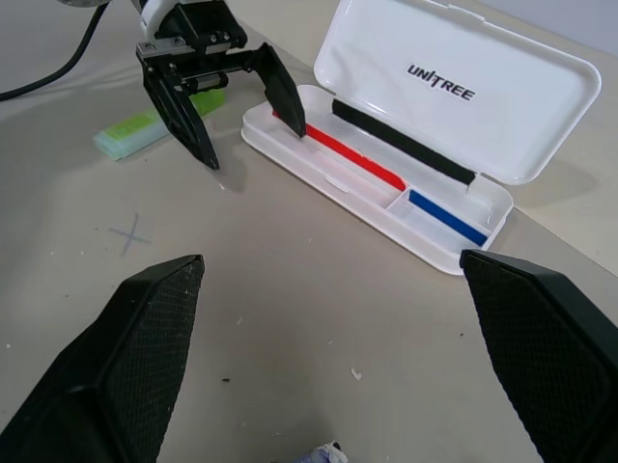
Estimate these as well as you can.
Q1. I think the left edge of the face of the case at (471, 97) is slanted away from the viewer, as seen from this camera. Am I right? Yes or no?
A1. Yes

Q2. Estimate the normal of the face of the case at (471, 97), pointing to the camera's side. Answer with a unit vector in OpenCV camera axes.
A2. (-0.57, 0.31, -0.76)

